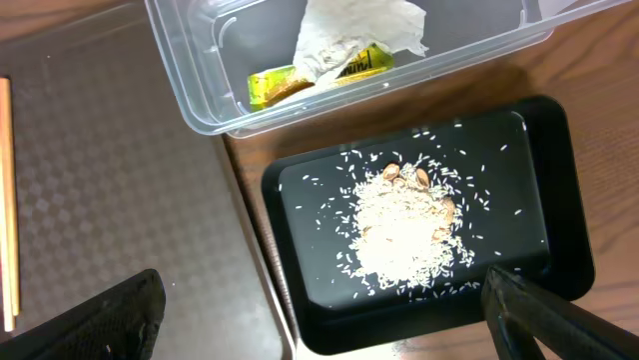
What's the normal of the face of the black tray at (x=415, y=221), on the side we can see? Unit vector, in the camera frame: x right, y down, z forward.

x=-0.01, y=0.10, z=-1.00

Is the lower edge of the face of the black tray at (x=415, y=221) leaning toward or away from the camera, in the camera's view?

Away from the camera.

